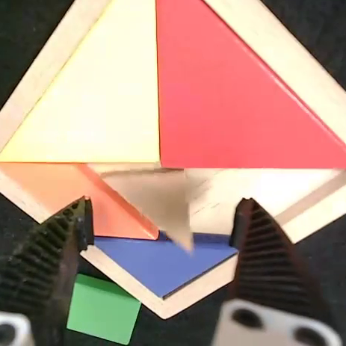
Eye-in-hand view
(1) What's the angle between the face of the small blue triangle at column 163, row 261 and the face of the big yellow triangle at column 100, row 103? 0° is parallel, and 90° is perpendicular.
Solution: 3°
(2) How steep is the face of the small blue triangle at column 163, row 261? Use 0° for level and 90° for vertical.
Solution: 2°
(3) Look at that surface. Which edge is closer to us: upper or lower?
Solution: Upper
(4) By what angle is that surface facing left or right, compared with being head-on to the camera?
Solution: Left by 3°
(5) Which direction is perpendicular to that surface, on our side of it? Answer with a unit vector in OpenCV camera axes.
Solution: [0.01, 0.50, -0.86]
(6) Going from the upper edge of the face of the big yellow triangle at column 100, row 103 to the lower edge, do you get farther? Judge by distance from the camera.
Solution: Yes
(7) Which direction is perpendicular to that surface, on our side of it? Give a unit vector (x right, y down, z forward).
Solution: [0.01, 0.46, -0.89]
